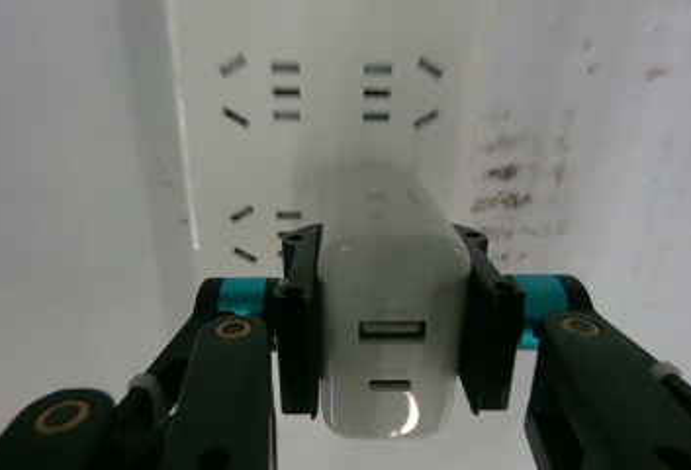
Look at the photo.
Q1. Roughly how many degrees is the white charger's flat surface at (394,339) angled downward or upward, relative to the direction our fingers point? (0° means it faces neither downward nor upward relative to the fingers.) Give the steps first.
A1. Normal (right, down, forward): [0.04, 0.34, -0.94]
Fingers: [-0.03, -0.31, 0.95]
Result: 2 degrees downward

